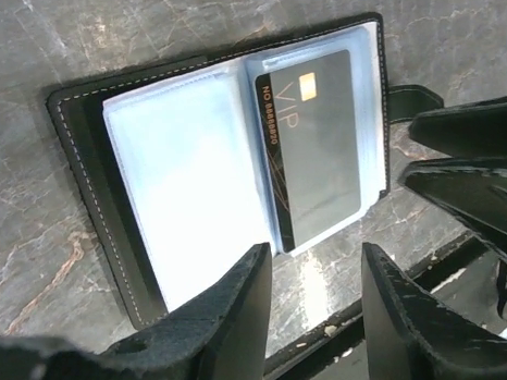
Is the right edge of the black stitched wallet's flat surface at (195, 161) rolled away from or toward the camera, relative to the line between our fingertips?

away

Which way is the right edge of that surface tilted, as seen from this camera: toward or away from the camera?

away

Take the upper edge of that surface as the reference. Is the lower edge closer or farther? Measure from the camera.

farther

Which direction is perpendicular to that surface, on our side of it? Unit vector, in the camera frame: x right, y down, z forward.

[0.50, 0.29, -0.82]

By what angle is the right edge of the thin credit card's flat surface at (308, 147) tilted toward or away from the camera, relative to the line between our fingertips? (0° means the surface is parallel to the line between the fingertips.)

away by 44°

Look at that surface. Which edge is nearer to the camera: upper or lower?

upper

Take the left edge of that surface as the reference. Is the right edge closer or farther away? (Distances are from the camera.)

farther away

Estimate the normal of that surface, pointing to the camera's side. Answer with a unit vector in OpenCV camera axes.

[0.60, 0.27, -0.76]

